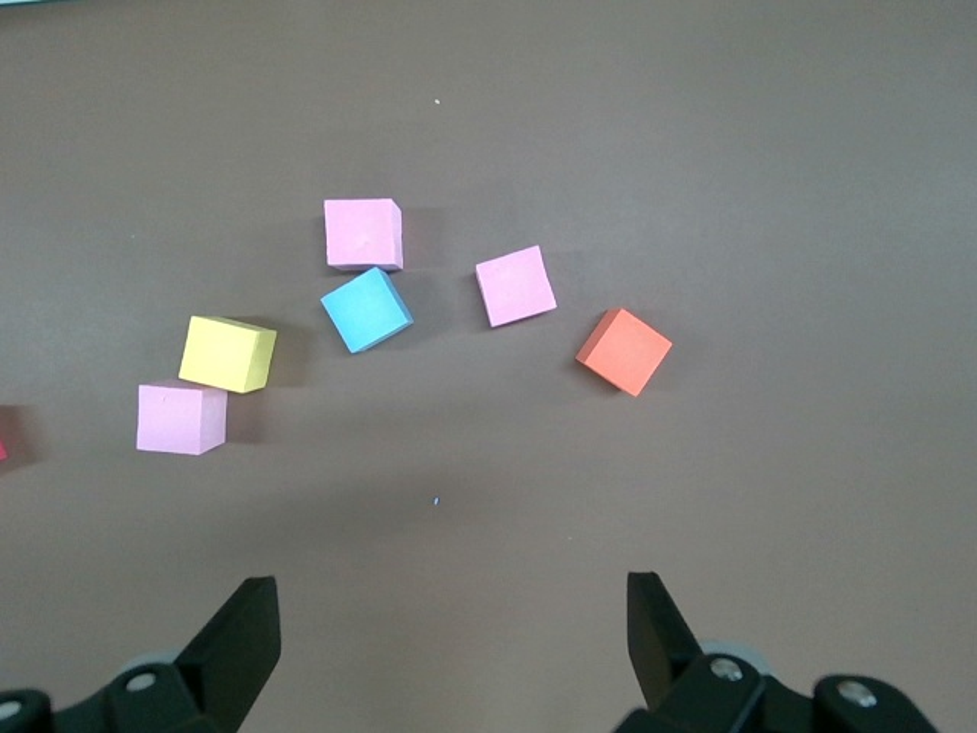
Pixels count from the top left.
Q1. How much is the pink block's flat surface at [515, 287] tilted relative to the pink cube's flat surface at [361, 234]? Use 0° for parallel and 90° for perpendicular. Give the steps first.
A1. Normal (right, down, forward): (-0.02, 0.08, -1.00)
Other normal: (-0.02, 0.09, -1.00)
Result: 1°

